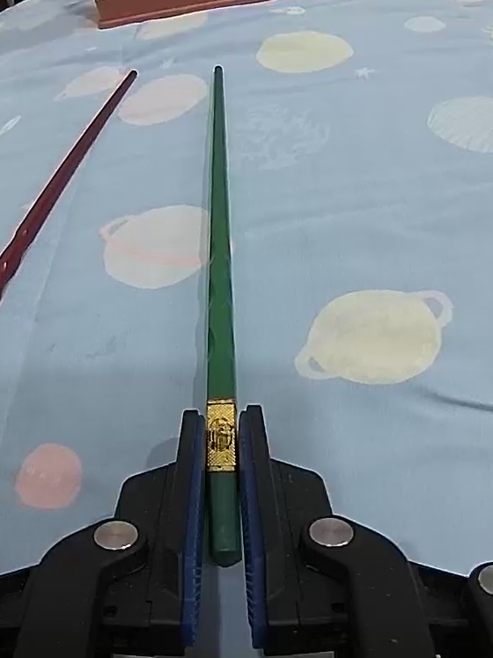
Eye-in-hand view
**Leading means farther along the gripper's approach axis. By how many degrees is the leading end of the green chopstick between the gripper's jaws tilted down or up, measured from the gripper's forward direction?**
29 deg up

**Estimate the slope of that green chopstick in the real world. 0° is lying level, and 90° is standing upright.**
3 deg

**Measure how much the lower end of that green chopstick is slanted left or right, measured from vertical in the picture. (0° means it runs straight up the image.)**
1 deg right

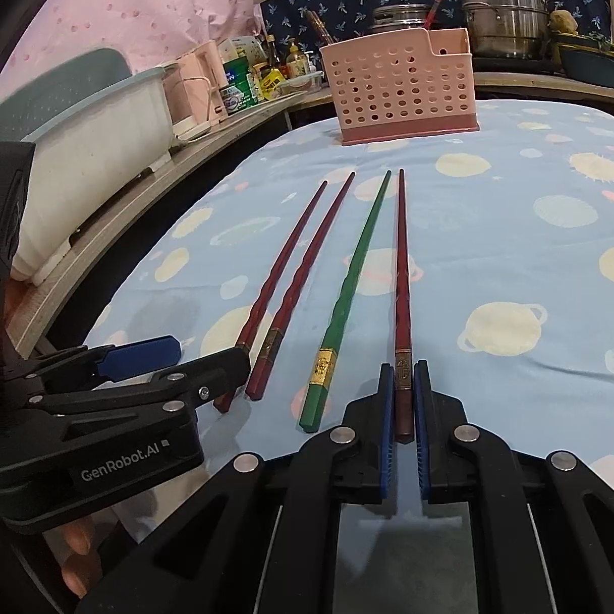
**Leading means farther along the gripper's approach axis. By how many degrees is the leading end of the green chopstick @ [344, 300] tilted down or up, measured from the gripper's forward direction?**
31 deg up

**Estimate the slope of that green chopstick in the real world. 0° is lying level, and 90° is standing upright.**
1 deg

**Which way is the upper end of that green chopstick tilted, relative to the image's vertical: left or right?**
right

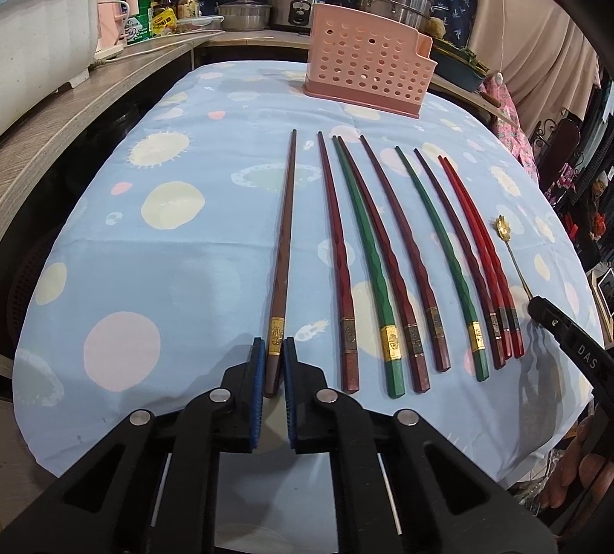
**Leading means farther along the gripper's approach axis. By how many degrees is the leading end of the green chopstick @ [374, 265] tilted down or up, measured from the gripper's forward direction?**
44 deg up

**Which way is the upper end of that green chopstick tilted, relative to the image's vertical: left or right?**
left

